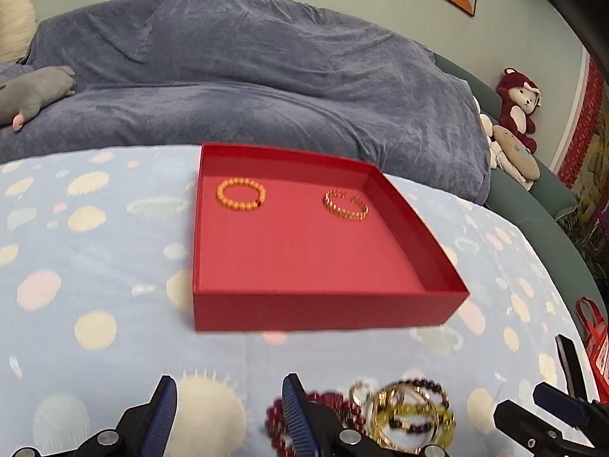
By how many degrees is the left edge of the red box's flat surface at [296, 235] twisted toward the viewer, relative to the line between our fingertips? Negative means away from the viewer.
3

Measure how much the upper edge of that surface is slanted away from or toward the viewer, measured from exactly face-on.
Away by 51 degrees

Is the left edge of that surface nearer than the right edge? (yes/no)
Yes

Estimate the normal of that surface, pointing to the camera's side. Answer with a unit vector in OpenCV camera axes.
x=0.26, y=-0.77, z=-0.58

